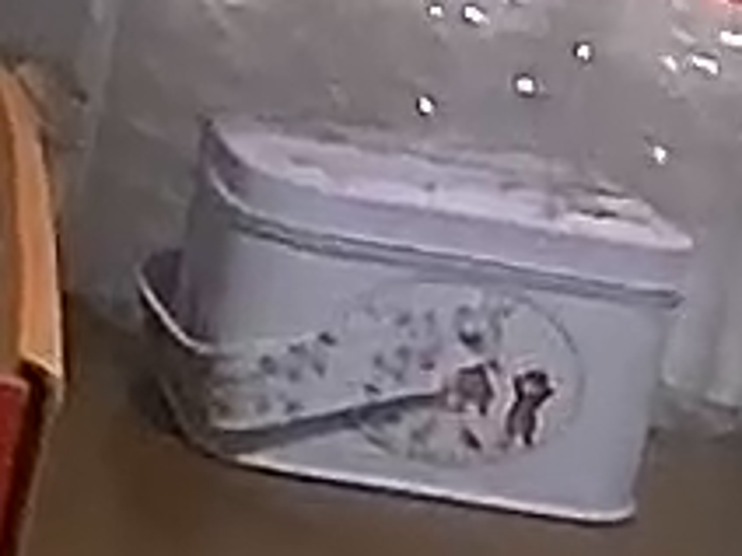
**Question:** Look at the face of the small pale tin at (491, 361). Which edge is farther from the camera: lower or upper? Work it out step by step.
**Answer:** Normal (right, down, forward): (0.25, 0.20, -0.95)
Result: the lower edge

